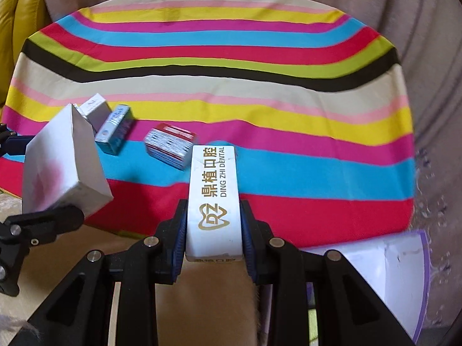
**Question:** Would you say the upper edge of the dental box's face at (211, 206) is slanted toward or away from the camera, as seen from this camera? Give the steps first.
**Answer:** Normal (right, down, forward): (0.02, -0.59, -0.81)
Result: away

